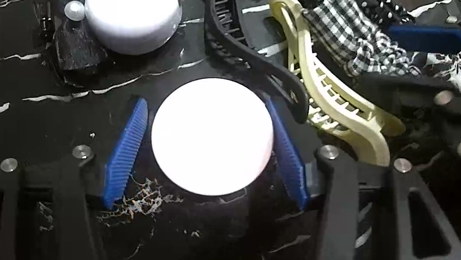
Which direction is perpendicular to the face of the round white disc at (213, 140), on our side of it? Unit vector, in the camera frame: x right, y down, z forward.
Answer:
[0.03, -0.20, -0.98]
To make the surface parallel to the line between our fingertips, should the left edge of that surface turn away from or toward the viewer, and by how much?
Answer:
Turn it toward the viewer by 3°
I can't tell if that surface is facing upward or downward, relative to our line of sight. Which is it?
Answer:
Up
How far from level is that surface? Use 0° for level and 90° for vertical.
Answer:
3°
